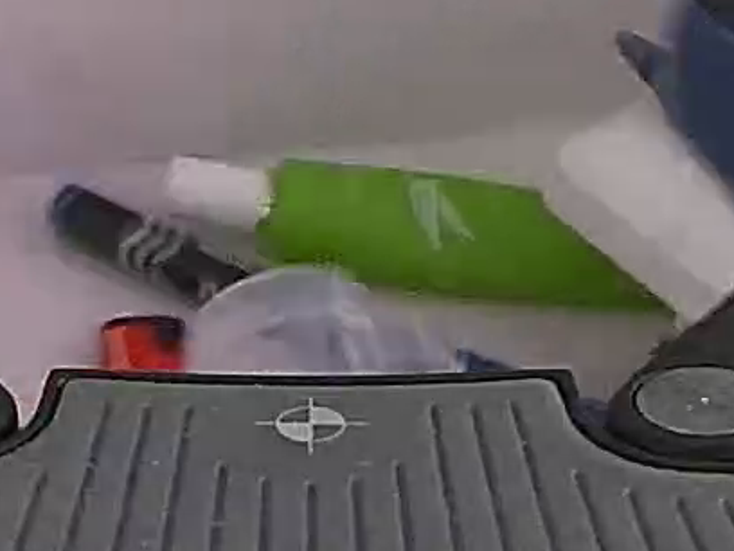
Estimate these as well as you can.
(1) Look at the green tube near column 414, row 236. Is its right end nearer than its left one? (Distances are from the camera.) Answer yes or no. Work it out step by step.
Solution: Ends: right column 663, row 283; left column 168, row 175
Axis, left to right (right, down, forward): x=0.97, y=0.23, z=0.13
Result: no
